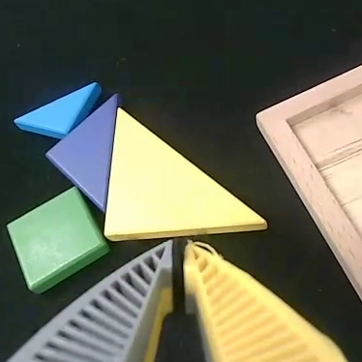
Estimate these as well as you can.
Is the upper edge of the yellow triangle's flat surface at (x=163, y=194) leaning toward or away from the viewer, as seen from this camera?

Away

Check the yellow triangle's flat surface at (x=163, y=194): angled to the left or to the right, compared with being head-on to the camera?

Left

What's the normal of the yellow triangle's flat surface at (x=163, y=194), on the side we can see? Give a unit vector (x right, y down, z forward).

x=-0.24, y=-0.44, z=-0.86

